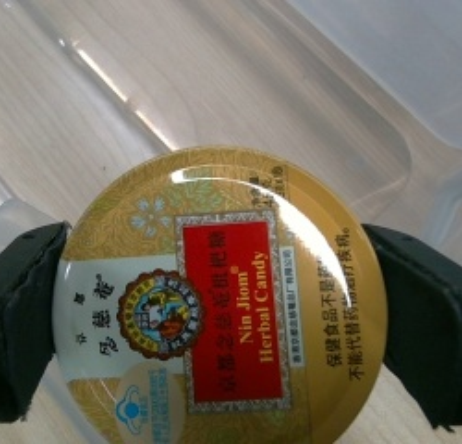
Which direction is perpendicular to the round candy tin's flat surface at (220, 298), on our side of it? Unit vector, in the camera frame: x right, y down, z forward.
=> (0.10, -0.12, -0.99)
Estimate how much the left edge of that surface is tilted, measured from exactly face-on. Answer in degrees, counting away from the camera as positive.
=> -4
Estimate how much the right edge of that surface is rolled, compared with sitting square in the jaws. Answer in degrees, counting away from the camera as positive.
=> -2
